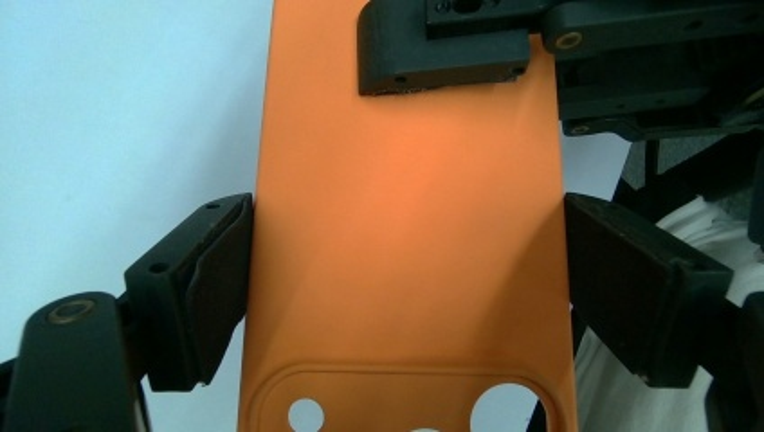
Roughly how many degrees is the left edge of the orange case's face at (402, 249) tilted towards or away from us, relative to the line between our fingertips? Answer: 0 degrees
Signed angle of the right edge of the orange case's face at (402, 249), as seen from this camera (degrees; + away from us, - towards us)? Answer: 3
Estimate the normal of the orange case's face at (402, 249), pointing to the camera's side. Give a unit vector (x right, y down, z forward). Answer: x=0.00, y=-0.19, z=-0.98
